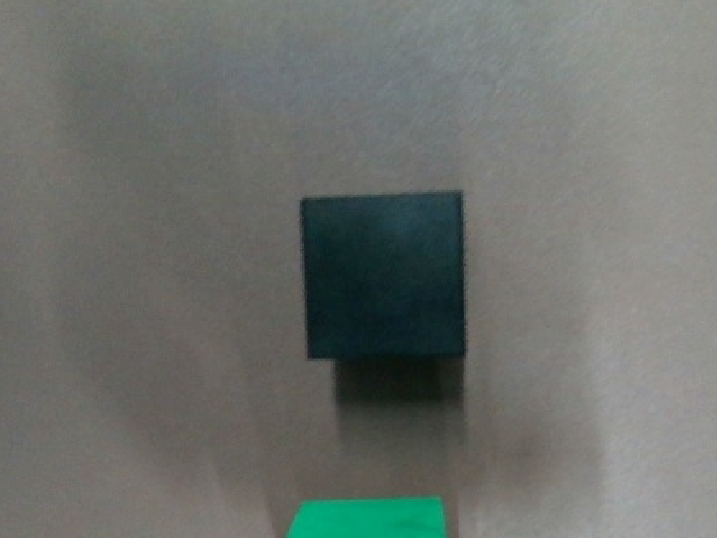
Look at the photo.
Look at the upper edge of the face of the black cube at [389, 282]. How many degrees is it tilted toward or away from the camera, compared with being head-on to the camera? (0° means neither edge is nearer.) 1° toward the camera
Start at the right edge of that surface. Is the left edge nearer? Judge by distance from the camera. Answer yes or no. no
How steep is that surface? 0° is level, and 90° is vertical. 4°
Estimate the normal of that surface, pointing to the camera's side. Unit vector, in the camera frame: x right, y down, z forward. [-0.19, 0.00, -0.98]
